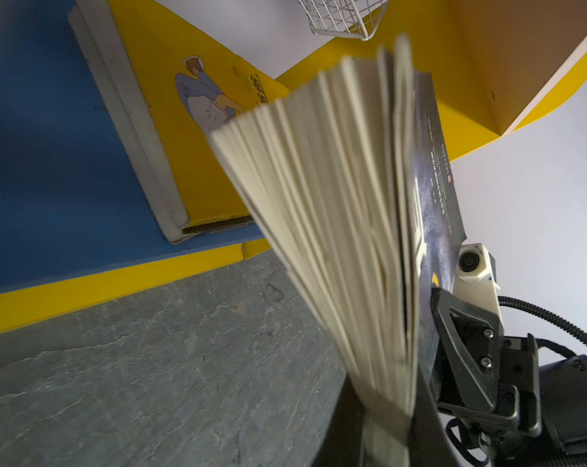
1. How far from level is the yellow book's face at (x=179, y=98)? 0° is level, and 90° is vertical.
6°
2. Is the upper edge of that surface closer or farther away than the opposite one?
farther away
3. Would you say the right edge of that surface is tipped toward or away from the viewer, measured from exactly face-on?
away
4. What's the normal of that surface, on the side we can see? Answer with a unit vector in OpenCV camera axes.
[0.79, -0.27, -0.55]
